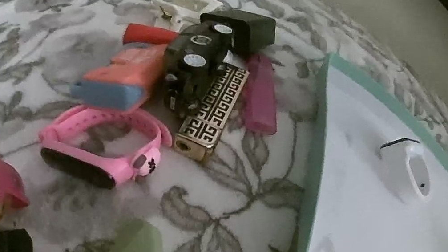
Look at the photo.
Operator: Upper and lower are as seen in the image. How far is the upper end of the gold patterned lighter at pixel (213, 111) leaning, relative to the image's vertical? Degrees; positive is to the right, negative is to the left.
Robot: 30
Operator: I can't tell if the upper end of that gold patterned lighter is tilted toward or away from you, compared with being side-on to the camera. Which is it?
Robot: away from me
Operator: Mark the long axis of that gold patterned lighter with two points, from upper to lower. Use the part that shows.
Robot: (239, 66) and (187, 156)
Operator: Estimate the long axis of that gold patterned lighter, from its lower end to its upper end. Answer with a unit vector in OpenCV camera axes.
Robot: x=0.35, y=-0.66, z=0.67
